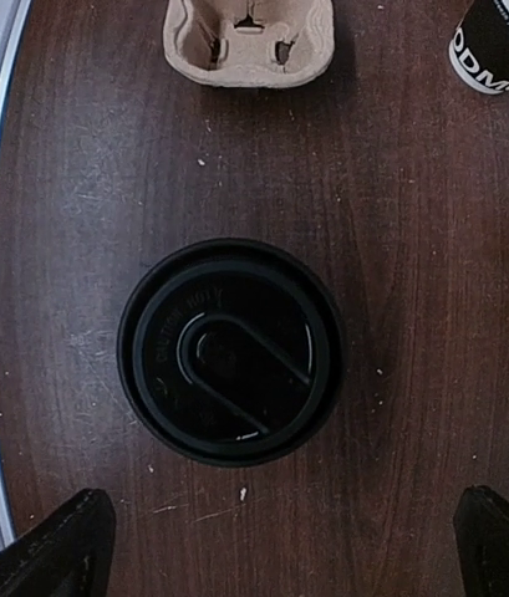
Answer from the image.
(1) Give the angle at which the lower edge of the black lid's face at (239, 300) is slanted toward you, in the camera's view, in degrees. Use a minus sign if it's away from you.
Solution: 1
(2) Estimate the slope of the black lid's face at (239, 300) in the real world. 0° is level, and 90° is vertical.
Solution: 3°.
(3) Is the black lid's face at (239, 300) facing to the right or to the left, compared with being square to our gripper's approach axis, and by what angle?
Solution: 5° to the right.
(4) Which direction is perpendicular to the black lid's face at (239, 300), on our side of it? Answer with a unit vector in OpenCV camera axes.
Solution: x=0.01, y=-0.03, z=-1.00
